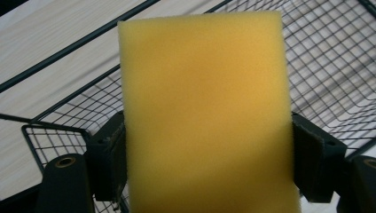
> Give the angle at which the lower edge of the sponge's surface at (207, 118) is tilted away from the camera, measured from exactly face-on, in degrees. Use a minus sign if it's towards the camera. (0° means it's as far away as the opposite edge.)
5
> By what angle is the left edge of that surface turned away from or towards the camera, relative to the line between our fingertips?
2 degrees towards the camera
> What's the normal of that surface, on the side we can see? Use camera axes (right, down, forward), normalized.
[0.03, 0.02, -1.00]
